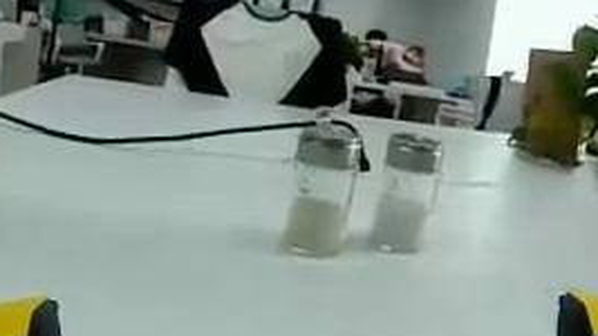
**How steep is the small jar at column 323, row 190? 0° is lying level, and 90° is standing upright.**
87°.

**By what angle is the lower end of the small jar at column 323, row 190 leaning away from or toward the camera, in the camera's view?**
Away by 14°.

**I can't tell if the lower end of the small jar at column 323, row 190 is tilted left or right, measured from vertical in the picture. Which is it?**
Left.

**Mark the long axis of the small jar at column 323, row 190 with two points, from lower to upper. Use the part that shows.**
column 313, row 255 and column 332, row 125

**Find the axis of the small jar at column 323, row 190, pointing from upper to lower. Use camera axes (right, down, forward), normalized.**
[-0.14, 0.97, 0.20]

